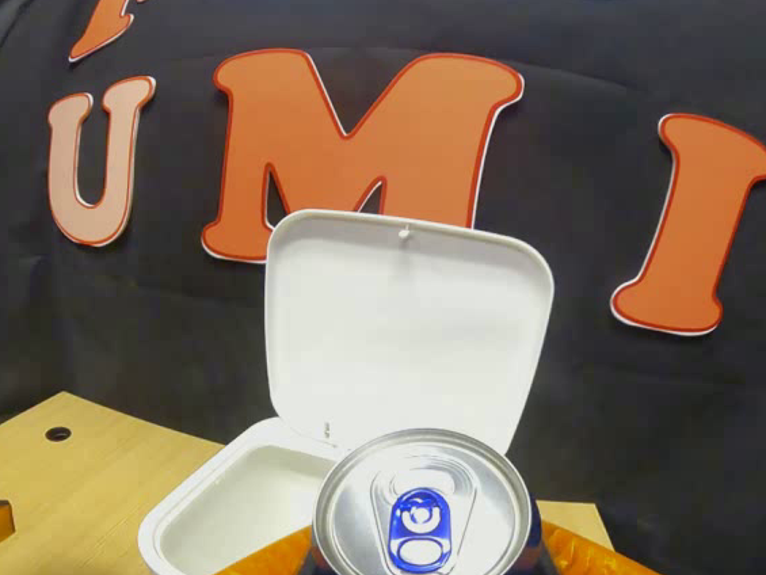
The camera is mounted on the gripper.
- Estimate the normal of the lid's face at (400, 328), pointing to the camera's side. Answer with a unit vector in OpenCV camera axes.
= (-0.32, 0.21, -0.93)
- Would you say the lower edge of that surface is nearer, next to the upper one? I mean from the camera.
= no
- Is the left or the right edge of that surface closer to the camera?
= right
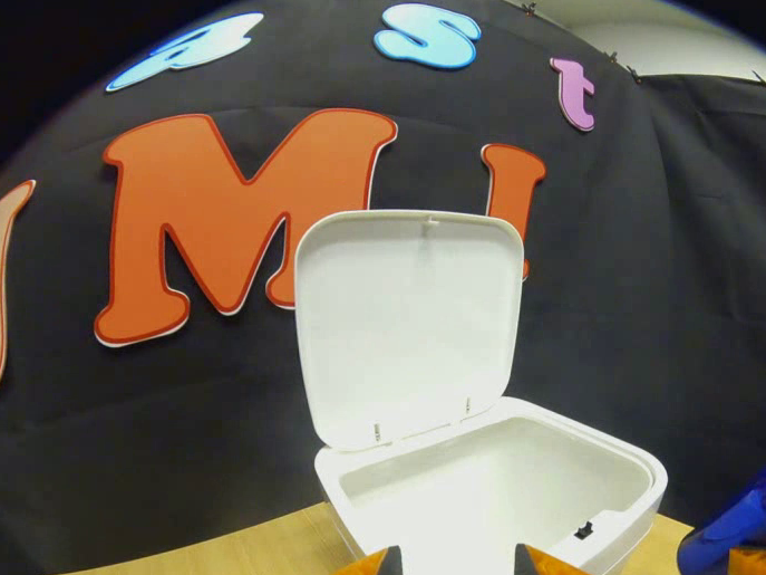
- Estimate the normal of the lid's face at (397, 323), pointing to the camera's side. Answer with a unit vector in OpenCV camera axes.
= (0.39, 0.11, -0.91)
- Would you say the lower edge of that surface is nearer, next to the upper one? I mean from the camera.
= no
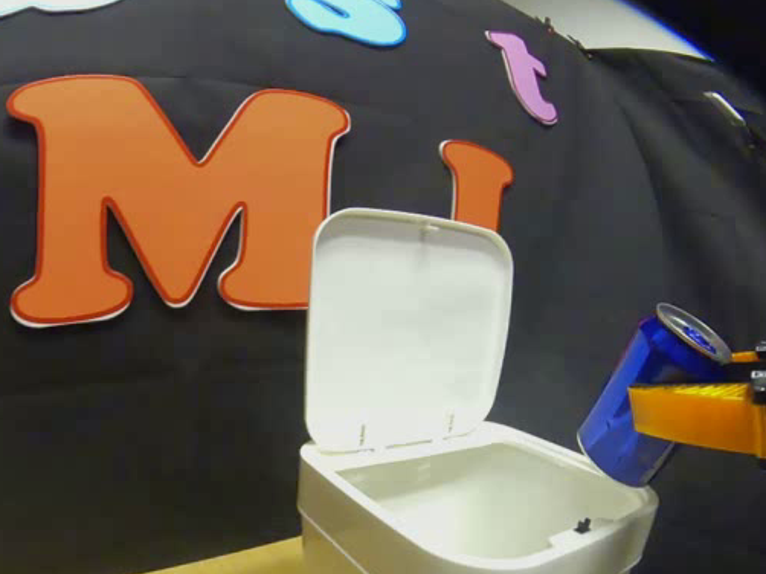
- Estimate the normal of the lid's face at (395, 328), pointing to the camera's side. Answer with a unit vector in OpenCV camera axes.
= (0.56, 0.07, -0.83)
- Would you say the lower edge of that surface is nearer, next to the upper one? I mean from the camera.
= no
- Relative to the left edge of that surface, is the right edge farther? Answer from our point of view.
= yes
